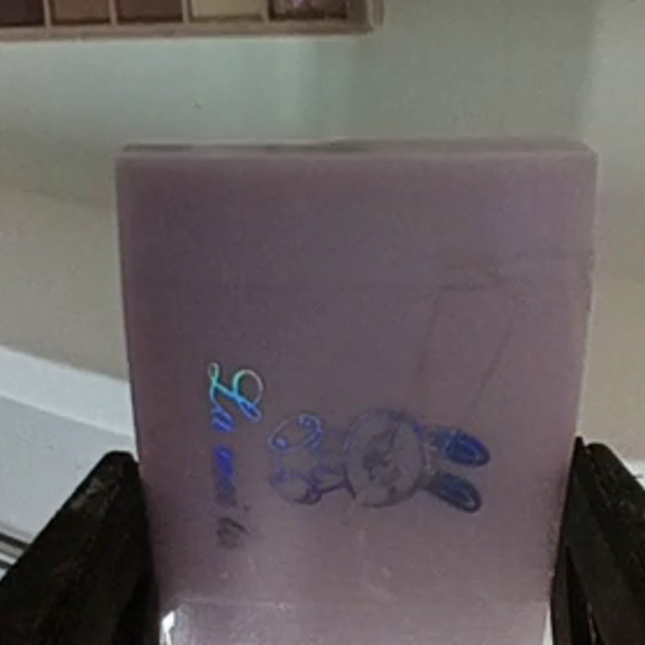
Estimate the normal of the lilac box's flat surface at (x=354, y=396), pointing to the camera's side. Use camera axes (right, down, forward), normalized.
(-0.05, 0.31, -0.95)

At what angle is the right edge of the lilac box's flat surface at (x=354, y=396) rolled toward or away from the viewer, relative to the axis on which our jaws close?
1° toward the viewer

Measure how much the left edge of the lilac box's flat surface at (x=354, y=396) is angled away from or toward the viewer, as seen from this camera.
1° away from the viewer

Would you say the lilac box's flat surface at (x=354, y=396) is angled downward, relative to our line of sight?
Yep

